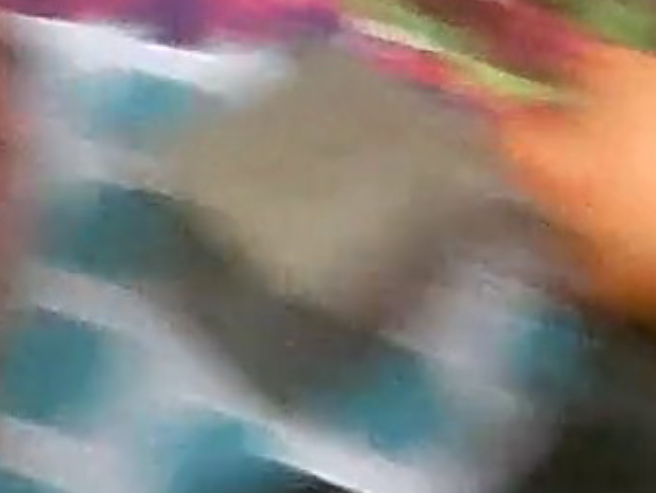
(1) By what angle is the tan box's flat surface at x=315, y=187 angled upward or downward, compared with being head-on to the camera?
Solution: 35 deg up.
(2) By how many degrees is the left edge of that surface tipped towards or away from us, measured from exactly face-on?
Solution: 5 deg towards.
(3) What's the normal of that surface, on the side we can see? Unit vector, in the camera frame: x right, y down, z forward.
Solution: x=0.08, y=-0.53, z=-0.84
